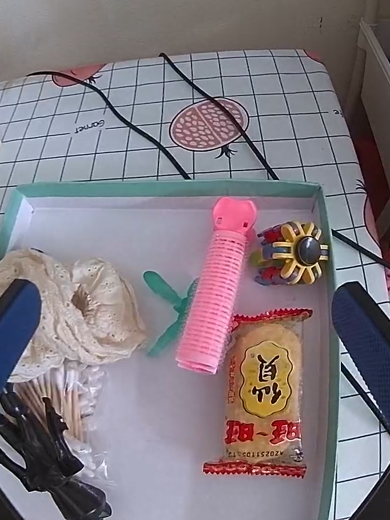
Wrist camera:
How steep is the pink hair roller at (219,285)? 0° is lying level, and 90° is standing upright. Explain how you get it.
Ends: upper (240,197); lower (196,371)
Axis, lower to upper (right, down, forward): [0.25, -0.84, 0.48]
Up: [-0.11, -0.37, -0.92]
Result: 9 degrees
